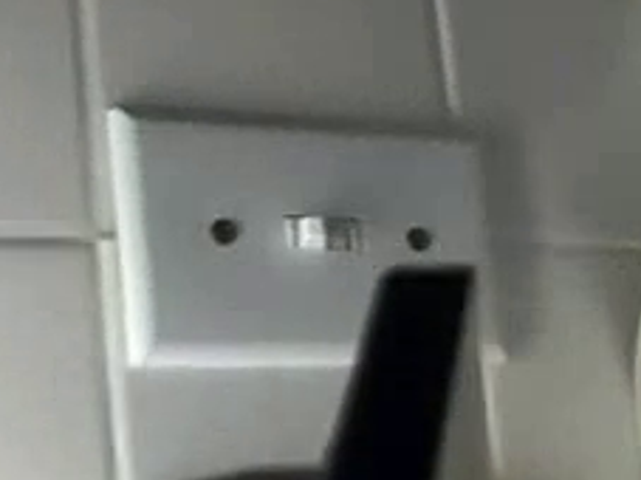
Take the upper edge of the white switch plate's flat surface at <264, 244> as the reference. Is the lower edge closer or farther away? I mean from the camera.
Closer

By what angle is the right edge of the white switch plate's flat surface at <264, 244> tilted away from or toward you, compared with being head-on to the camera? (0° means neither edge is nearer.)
29 deg away from me

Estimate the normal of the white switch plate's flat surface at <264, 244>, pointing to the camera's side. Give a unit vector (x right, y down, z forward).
(0.49, -0.26, -0.83)

